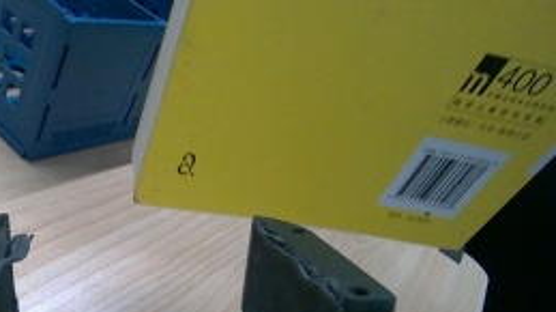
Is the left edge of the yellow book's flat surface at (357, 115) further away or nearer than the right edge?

nearer

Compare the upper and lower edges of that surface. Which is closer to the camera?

upper

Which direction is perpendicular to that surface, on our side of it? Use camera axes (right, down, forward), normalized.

[0.29, 0.49, -0.82]

